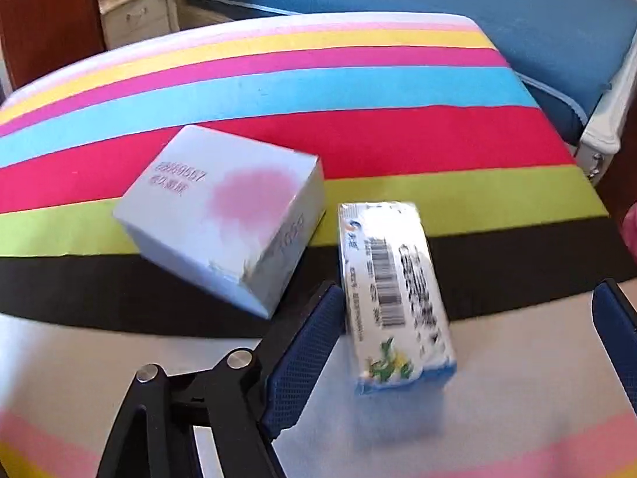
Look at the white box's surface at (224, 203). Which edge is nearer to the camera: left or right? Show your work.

Normal (right, down, forward): (-0.10, -0.58, -0.81)
Result: The right edge

